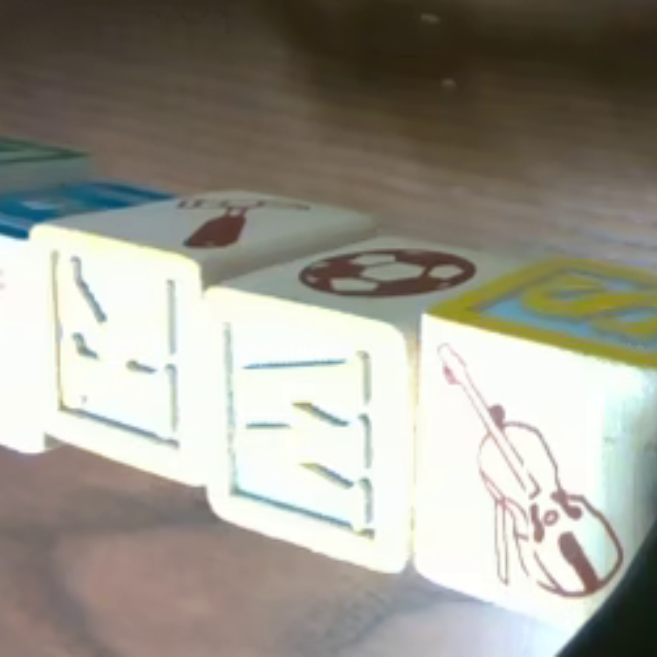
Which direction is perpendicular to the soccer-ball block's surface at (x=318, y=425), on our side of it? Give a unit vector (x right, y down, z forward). (-0.66, 0.23, -0.72)
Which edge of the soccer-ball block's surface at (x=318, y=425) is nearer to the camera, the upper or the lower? the upper edge
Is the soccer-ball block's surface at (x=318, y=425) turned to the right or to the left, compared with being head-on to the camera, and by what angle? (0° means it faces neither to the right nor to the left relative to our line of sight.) 44 deg to the left
